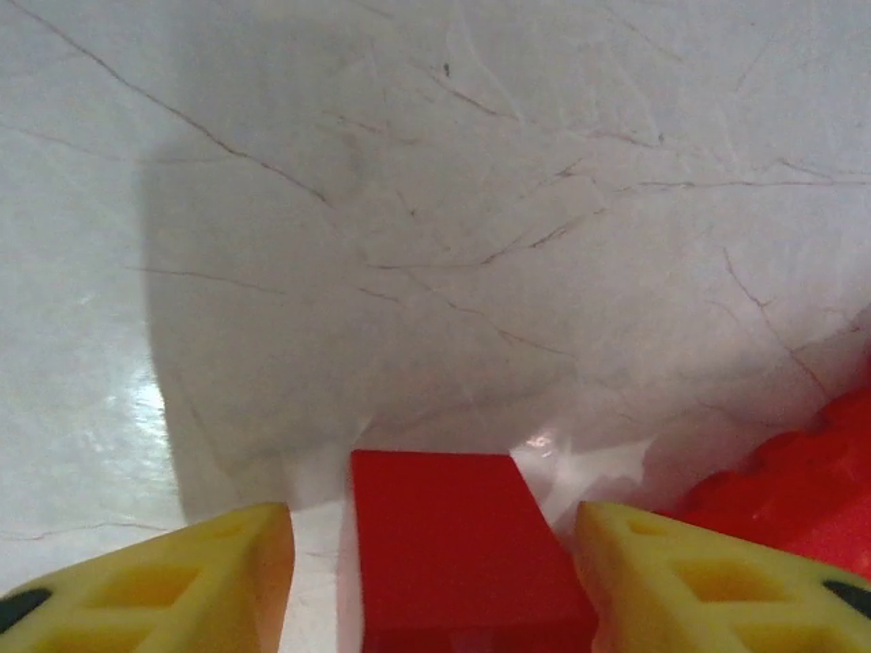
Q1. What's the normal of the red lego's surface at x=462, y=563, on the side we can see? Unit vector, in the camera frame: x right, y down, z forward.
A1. [0.14, -0.94, -0.30]

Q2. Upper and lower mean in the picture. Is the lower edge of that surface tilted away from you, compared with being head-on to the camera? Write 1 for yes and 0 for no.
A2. 0

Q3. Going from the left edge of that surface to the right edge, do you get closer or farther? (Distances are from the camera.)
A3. farther

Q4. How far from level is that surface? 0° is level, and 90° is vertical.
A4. 88 deg

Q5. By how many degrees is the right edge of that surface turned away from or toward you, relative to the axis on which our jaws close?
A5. away by 8 deg

